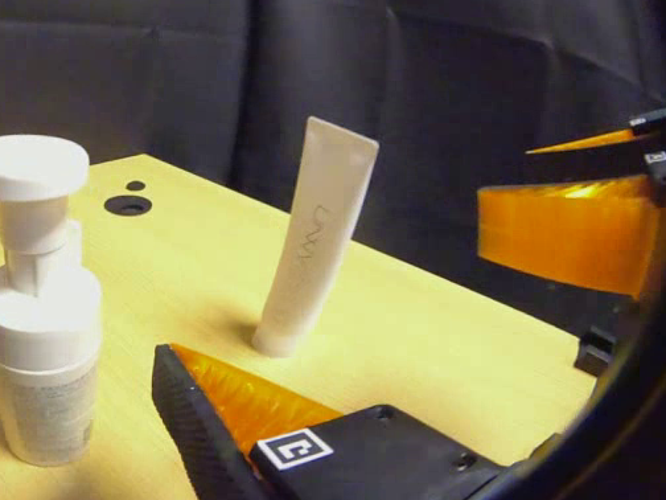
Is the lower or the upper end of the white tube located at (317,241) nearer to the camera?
Upper.
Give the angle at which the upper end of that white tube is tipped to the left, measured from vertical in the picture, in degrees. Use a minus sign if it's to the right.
-16
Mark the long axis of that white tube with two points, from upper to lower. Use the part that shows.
(342,120) and (273,358)
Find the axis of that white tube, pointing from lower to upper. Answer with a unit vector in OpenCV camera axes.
[0.24, -0.87, -0.44]
